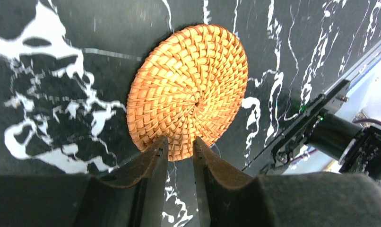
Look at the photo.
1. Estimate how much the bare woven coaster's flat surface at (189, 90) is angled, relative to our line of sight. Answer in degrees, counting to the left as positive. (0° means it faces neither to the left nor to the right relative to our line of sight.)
-37
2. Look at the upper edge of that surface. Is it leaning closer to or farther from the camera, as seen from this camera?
Closer to the camera
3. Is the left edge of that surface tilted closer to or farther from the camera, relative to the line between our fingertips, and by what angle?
32 degrees closer to the camera
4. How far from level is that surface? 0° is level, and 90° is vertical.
3 degrees
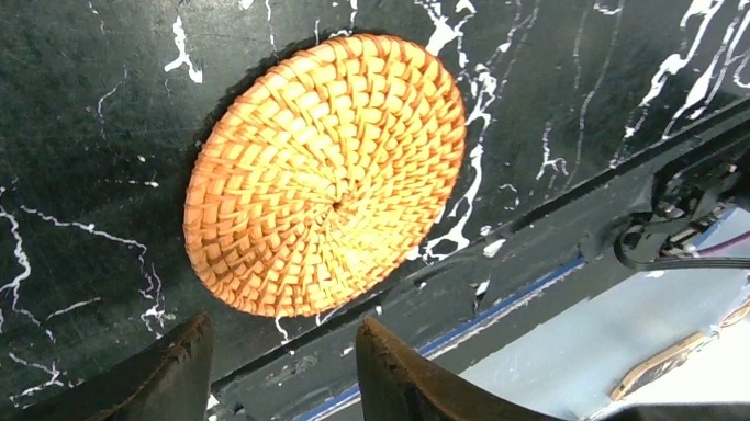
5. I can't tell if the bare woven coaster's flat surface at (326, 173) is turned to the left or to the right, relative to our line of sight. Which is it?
To the right
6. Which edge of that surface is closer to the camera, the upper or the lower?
The upper edge
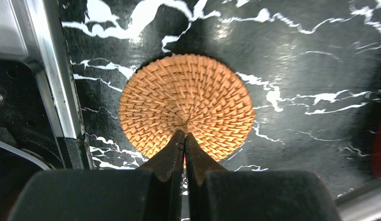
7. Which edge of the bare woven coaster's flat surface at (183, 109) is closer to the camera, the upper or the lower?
The upper edge
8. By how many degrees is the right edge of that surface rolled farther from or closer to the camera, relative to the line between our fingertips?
1 degree farther from the camera
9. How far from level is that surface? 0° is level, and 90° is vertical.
2 degrees
